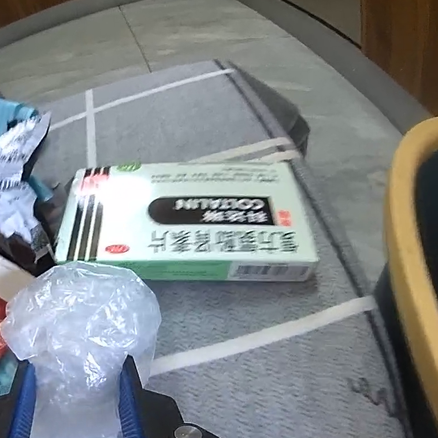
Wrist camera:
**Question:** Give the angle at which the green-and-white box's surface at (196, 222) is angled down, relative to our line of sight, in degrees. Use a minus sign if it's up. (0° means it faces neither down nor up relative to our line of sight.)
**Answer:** -42

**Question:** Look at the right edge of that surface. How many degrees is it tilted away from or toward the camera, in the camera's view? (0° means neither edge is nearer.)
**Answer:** Away from the camera by 3 degrees

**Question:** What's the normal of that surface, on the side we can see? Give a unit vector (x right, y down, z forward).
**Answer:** (0.09, -0.67, -0.74)

